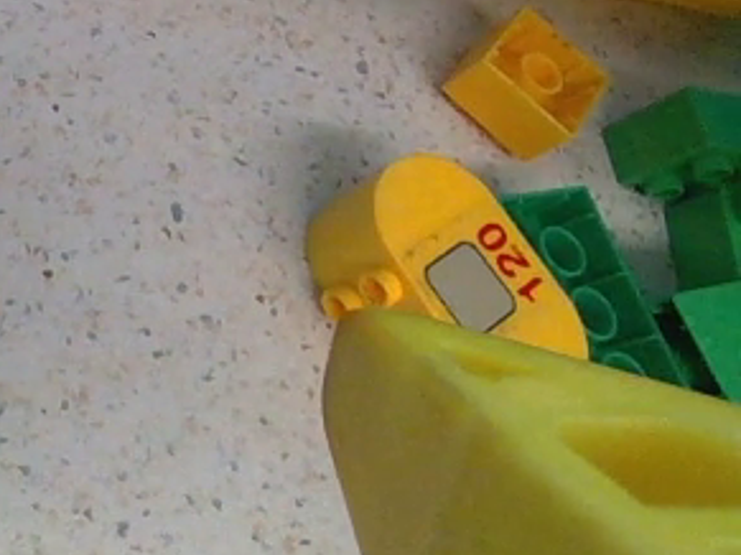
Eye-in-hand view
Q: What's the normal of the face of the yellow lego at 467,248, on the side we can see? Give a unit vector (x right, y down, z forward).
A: [0.56, -0.28, -0.78]
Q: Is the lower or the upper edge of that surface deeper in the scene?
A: upper
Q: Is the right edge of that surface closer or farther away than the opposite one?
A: farther away
